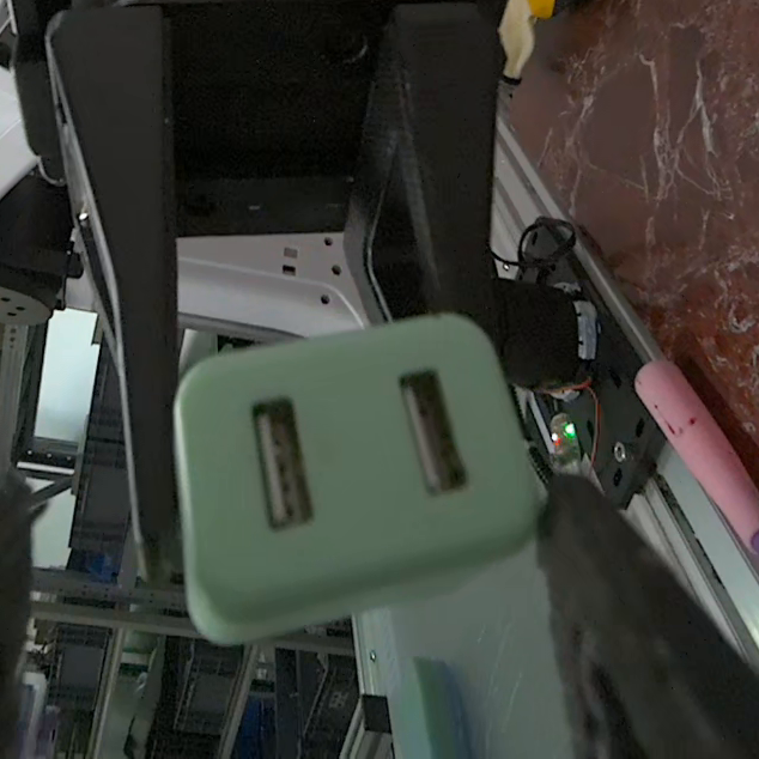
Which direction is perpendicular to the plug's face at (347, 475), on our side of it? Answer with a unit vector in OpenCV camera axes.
[0.16, -0.27, -0.95]
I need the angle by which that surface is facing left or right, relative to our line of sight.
8 deg right
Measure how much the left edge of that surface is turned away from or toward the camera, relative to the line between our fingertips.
3 deg toward
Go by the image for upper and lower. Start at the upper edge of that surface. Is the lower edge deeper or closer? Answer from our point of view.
closer
